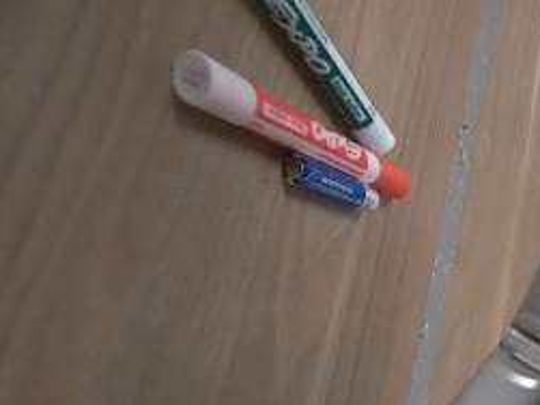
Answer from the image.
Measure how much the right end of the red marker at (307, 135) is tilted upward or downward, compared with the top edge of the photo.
27 deg down
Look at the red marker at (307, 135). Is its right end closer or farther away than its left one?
farther away
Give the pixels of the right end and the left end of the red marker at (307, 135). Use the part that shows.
(409, 187) and (173, 68)
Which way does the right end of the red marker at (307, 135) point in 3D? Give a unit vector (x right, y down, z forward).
x=0.73, y=0.17, z=0.67
